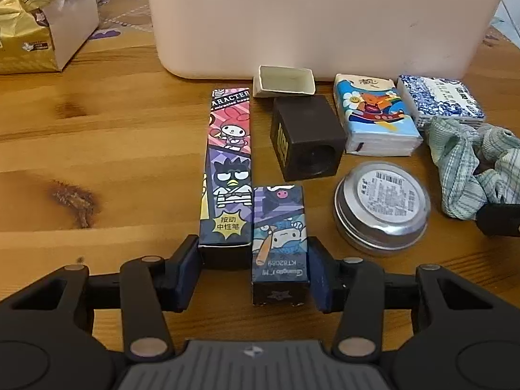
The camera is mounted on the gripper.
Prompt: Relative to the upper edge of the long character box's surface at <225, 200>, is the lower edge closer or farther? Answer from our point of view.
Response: closer

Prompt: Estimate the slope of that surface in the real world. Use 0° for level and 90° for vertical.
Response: 3°

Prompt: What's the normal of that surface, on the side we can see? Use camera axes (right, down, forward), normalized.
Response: x=0.02, y=-0.61, z=-0.79

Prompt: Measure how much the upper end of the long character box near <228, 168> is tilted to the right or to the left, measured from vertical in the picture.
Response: 2° to the right

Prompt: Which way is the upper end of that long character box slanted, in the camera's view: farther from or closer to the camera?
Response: farther from the camera

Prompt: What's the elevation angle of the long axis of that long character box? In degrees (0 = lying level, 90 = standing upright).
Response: 2°

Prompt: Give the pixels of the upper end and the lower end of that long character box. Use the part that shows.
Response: <231, 87> and <226, 249>

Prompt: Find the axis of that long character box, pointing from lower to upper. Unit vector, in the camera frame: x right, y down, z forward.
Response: x=-0.04, y=-0.77, z=0.64

